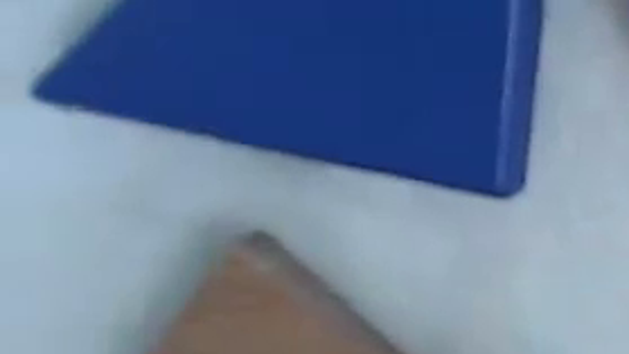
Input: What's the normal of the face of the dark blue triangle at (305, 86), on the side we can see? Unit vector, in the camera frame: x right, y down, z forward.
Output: [-0.43, 0.20, -0.88]
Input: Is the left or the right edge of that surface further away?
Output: Left
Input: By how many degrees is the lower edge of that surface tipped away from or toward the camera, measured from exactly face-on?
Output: Away by 9°
